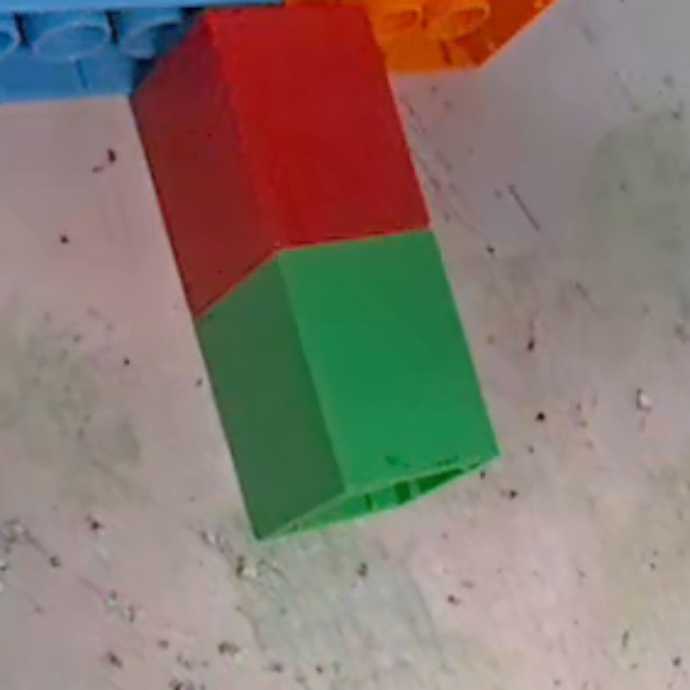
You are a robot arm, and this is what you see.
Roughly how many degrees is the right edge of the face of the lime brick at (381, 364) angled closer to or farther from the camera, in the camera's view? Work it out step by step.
Normal (right, down, forward): (0.47, -0.31, -0.83)
Result: 31 degrees farther

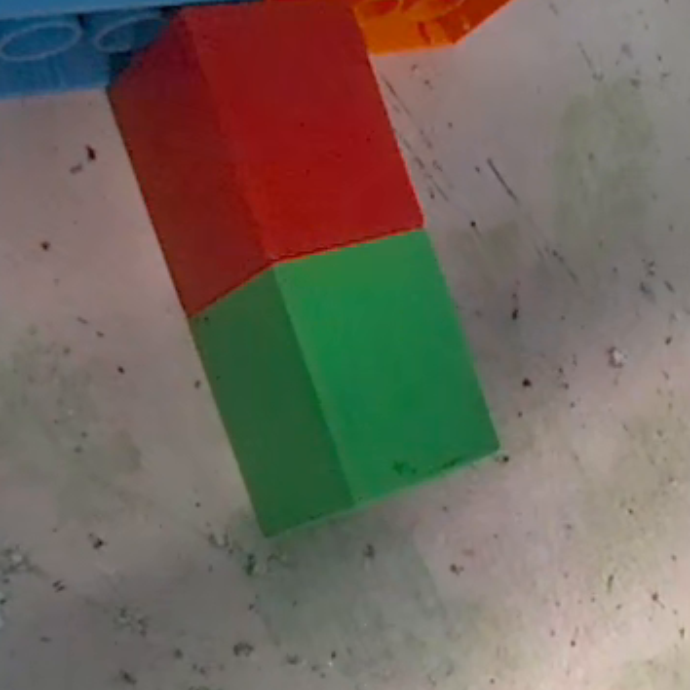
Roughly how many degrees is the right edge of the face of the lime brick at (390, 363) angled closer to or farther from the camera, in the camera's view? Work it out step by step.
Normal (right, down, forward): (0.48, -0.23, -0.85)
Result: 31 degrees farther

